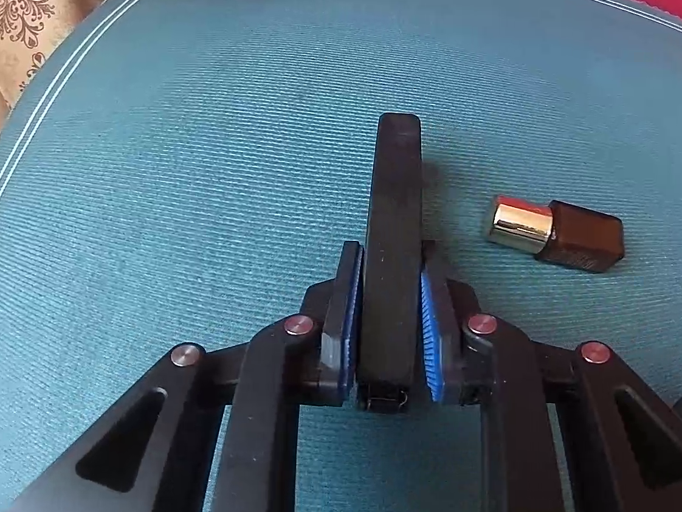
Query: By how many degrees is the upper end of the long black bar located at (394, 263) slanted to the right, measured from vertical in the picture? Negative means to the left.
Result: 2
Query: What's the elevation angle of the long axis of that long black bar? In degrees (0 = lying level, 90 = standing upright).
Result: 0°.
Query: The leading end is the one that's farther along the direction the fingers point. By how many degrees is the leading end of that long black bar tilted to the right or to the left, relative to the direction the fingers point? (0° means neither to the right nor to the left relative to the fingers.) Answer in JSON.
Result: {"direction": "right", "degrees": 4}
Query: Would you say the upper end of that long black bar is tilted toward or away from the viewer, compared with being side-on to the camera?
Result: Away.
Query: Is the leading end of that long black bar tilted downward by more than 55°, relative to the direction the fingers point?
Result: No.
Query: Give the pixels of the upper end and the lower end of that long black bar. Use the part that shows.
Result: (399, 113) and (387, 411)
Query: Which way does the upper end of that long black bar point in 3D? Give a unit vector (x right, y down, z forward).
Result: x=0.11, y=-0.90, z=0.42
